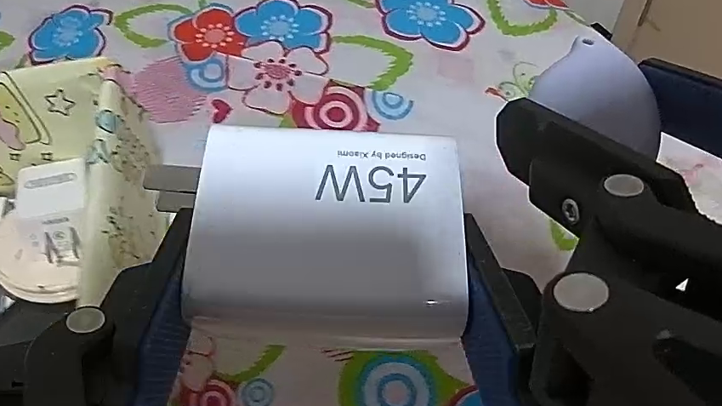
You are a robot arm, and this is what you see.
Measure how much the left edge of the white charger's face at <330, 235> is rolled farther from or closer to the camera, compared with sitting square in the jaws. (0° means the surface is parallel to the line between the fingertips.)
0 deg
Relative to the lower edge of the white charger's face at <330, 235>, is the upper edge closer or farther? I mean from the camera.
Farther
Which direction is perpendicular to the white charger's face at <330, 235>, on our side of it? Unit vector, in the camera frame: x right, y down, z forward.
[0.08, -0.42, -0.90]
